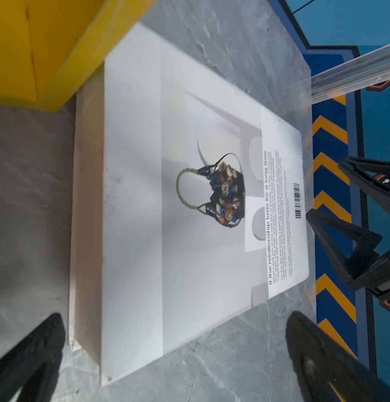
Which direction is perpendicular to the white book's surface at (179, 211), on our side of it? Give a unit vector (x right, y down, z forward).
(0.74, -0.06, -0.67)
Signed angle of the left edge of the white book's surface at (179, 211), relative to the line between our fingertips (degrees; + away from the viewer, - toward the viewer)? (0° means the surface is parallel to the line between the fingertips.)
-43
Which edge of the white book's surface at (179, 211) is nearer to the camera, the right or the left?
the left edge
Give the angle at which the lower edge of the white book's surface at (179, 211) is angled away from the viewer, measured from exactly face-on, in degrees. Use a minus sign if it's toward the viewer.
-2
